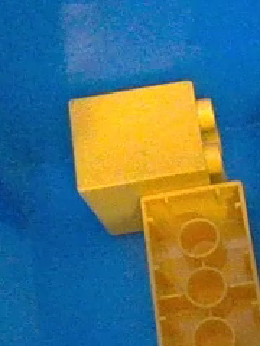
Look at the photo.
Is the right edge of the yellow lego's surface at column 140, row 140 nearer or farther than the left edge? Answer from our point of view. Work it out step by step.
Normal (right, down, forward): [-0.27, -0.46, -0.85]
Result: nearer
